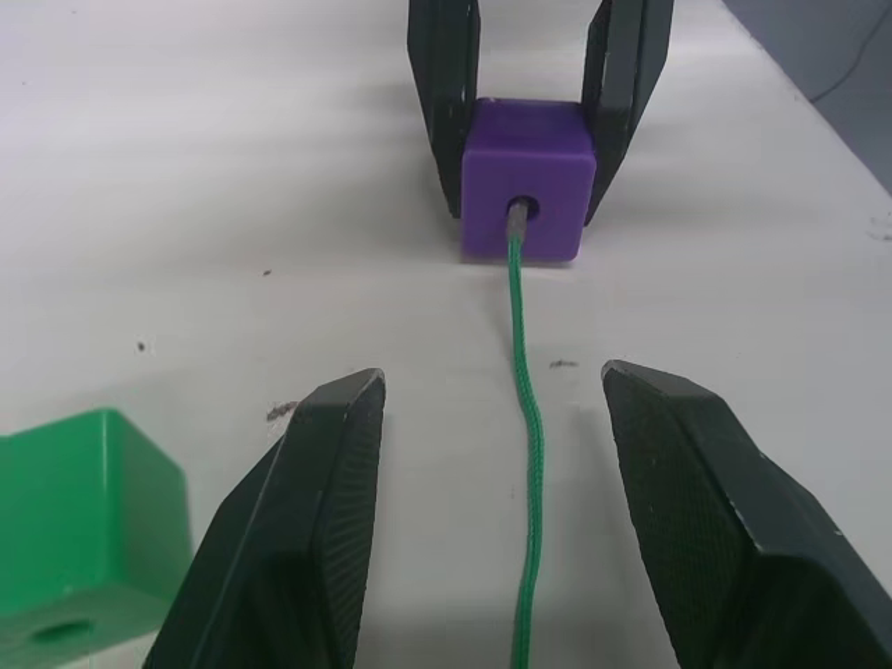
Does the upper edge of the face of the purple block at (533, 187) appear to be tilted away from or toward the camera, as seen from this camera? toward
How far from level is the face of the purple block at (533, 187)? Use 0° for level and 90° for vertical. 80°
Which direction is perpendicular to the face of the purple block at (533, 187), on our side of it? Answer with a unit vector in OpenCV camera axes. x=-0.11, y=0.67, z=-0.73
